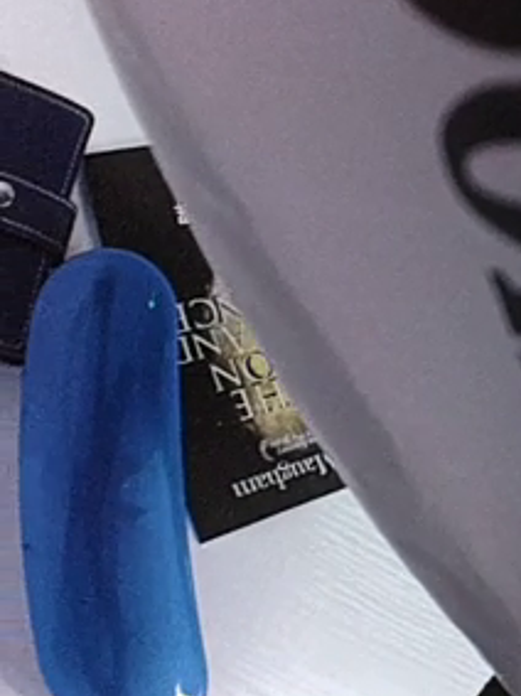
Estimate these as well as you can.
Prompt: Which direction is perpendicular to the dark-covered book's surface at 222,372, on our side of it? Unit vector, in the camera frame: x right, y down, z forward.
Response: x=0.28, y=-0.35, z=-0.89

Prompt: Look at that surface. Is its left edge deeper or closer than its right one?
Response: Closer

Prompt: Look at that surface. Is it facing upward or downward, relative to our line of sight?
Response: Up

